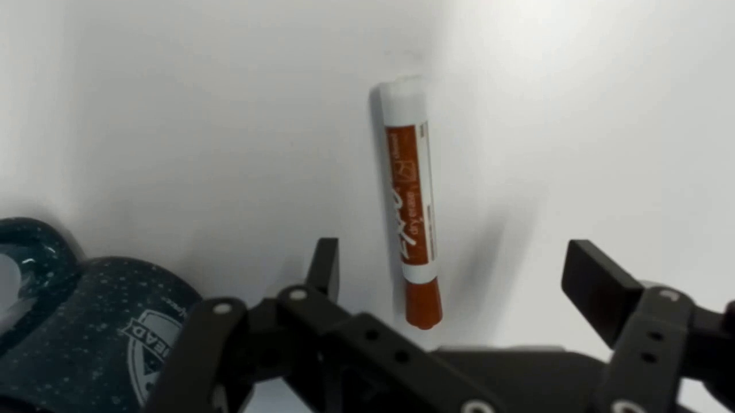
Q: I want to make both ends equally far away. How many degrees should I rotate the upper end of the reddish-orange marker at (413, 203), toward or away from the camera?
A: Turn it away from the camera by 21°.
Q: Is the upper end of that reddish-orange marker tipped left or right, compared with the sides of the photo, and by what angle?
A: Left by 6°.
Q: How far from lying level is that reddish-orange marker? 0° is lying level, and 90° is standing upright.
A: 2°.
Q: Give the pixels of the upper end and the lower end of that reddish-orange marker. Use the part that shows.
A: (401, 78) and (426, 329)
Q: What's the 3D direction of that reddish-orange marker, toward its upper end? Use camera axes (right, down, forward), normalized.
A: (-0.13, -0.94, -0.33)
